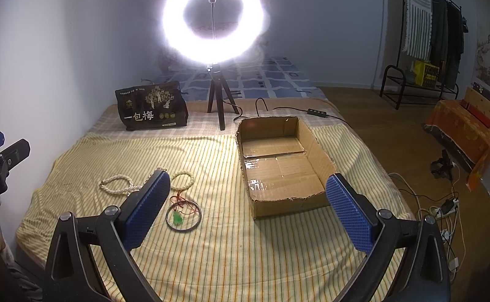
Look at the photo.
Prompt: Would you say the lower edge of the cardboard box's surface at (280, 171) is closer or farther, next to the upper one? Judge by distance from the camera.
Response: closer

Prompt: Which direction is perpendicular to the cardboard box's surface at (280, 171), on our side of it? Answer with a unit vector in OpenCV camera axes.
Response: [-0.03, -0.78, -0.63]

